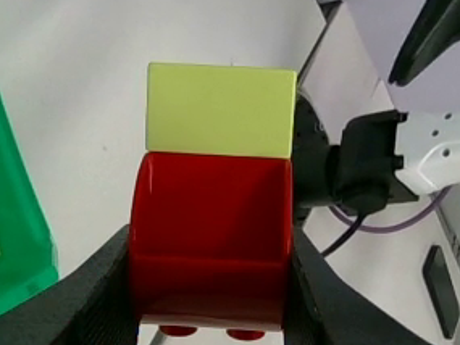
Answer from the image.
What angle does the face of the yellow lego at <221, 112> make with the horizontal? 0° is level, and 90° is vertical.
57 degrees
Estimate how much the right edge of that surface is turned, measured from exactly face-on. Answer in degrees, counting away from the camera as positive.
-4
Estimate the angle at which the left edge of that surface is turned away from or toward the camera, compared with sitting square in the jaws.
2 degrees away
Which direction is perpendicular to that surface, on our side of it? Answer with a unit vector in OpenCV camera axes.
(-0.06, 0.06, -1.00)
